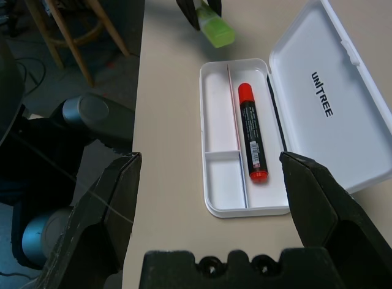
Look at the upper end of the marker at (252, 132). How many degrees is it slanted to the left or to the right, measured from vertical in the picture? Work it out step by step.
Ends: upper (244, 83); lower (259, 181)
Result: 9 deg left
